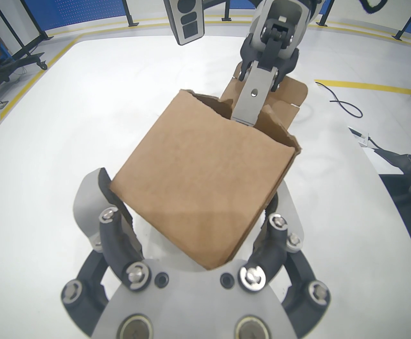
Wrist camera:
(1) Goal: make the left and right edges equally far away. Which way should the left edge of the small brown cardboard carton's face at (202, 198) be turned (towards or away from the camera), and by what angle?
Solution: turn it 3 deg away from the camera
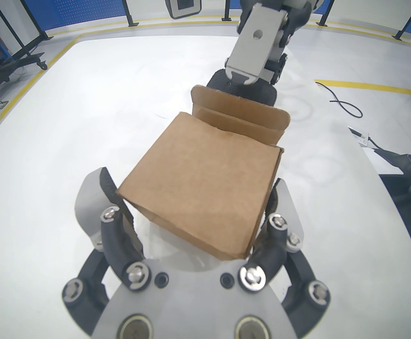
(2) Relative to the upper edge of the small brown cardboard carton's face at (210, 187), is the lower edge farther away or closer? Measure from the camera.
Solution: closer
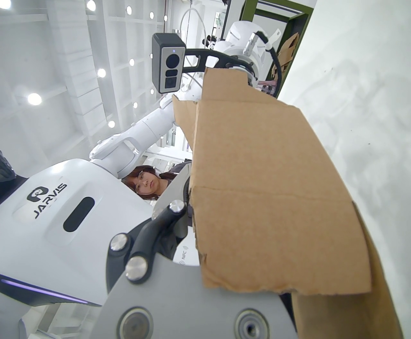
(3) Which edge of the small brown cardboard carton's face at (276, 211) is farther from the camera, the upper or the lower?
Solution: the upper edge
